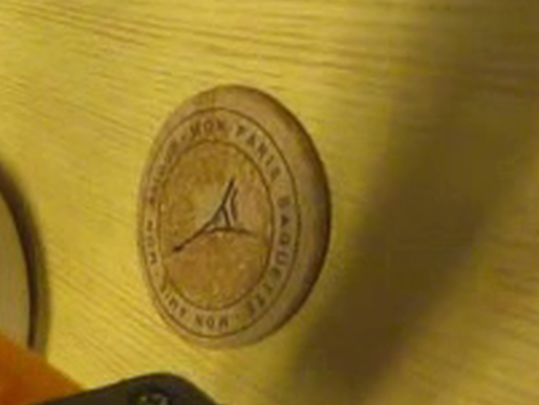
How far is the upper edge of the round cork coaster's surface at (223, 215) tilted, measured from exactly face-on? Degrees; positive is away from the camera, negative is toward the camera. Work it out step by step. Normal (right, down, forward): x=-0.73, y=0.10, z=-0.67
Result: -9
